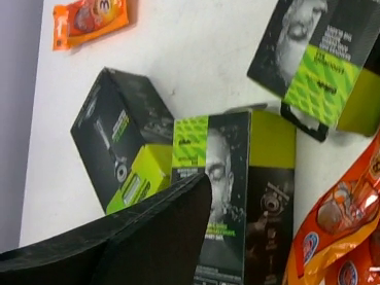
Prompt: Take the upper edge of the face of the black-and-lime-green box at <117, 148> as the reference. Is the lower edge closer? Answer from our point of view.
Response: Yes

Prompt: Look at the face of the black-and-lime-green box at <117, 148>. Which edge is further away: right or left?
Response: The left edge

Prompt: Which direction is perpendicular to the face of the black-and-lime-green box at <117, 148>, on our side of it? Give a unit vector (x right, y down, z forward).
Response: x=-0.80, y=-0.09, z=-0.60

